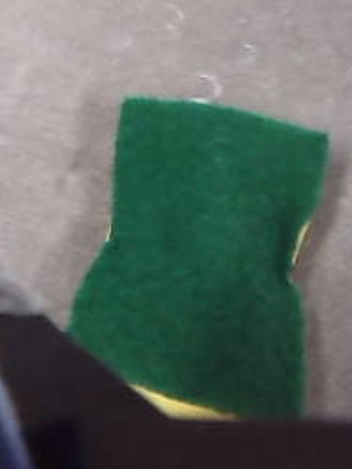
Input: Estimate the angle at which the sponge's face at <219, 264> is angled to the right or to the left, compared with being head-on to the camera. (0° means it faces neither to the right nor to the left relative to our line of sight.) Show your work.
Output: Normal (right, down, forward): x=0.10, y=-0.44, z=-0.89
Result: To the right by 9 degrees.
